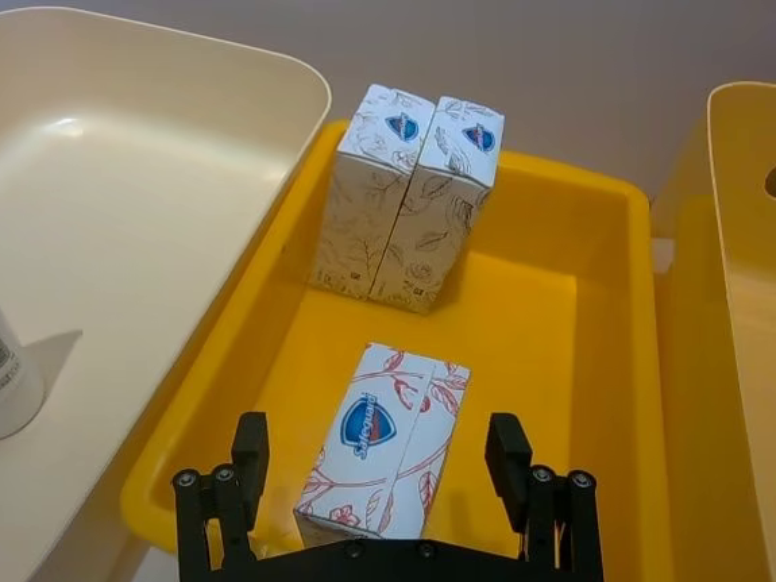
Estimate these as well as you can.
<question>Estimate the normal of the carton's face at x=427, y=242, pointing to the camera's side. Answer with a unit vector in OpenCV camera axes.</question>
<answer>[-0.21, 0.72, -0.66]</answer>
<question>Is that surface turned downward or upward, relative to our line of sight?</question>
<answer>Down.</answer>
